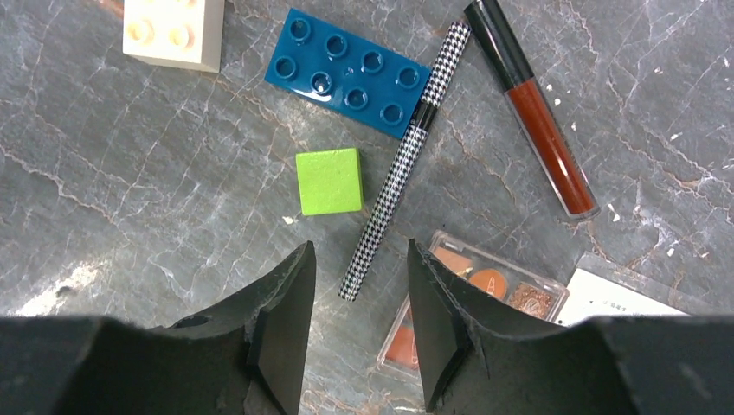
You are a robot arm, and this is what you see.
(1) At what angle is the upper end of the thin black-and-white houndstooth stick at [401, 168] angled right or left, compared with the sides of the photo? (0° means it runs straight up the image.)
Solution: Right by 23 degrees
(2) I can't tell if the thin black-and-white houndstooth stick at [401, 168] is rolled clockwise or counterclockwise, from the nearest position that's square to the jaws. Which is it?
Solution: Clockwise
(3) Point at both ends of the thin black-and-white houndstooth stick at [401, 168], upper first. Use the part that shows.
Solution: [463, 23] and [345, 299]
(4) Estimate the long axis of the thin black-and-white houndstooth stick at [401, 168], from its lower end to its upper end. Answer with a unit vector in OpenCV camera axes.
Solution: (0.38, -0.91, -0.18)
